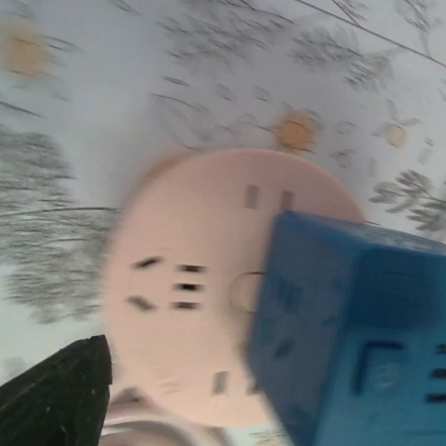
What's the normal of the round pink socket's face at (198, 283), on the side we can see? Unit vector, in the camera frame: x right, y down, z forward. [0.18, 0.16, -0.97]
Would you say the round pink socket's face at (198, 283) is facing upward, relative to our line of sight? Nope.
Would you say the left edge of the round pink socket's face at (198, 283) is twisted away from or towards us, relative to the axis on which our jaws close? Towards.
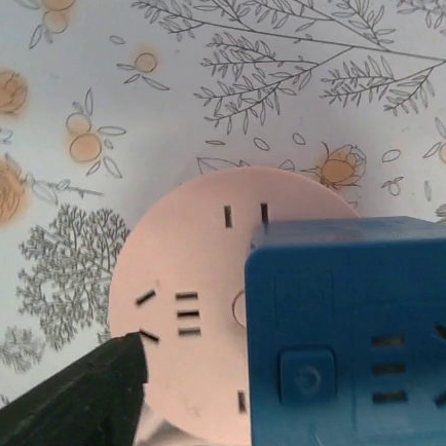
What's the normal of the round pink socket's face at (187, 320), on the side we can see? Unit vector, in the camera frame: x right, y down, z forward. [-0.11, 0.06, -0.99]
